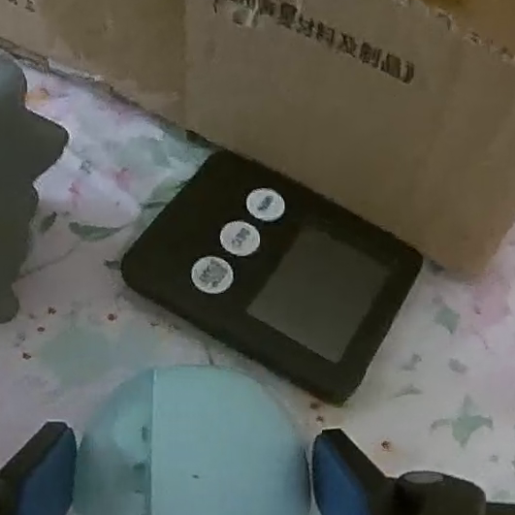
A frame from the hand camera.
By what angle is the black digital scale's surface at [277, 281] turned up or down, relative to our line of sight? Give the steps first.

Normal (right, down, forward): [0.11, -0.53, -0.84]
Result: up by 30 degrees

